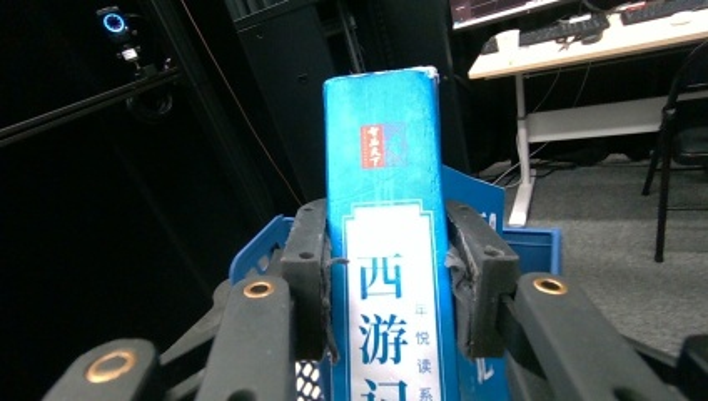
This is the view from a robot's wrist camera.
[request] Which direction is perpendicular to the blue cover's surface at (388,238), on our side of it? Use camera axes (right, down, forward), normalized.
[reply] (-0.12, -0.17, -0.98)
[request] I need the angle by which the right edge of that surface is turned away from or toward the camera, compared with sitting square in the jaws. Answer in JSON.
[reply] {"direction": "toward", "degrees": 7}
